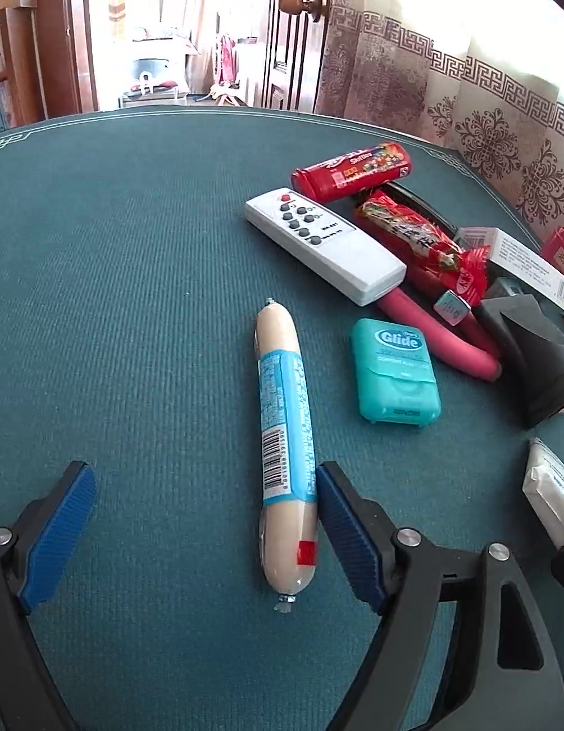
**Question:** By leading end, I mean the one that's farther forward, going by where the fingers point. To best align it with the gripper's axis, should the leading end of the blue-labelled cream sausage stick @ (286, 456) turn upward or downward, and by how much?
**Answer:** turn it 42° downward

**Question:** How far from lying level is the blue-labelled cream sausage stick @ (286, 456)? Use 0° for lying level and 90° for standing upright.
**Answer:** 2°

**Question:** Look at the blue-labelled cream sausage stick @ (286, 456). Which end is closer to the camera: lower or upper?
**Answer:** the lower end

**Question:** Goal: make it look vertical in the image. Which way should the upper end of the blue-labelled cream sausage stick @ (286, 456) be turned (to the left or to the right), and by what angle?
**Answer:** turn it 2° to the right

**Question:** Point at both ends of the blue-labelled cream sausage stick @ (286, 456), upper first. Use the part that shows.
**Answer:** (275, 298) and (285, 612)

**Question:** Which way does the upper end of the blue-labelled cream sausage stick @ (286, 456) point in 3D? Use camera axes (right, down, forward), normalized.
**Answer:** [-0.06, -0.83, 0.56]

